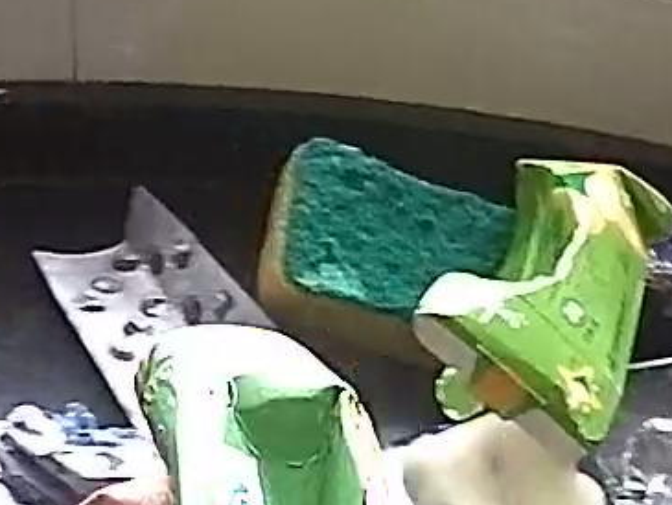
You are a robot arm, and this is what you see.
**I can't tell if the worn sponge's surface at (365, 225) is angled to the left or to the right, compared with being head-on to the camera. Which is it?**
To the right.

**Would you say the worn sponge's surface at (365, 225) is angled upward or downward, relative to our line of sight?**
Upward.

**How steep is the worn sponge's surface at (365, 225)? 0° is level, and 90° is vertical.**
27 deg.

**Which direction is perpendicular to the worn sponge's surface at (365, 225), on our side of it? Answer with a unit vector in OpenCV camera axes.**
[0.32, -0.44, -0.84]

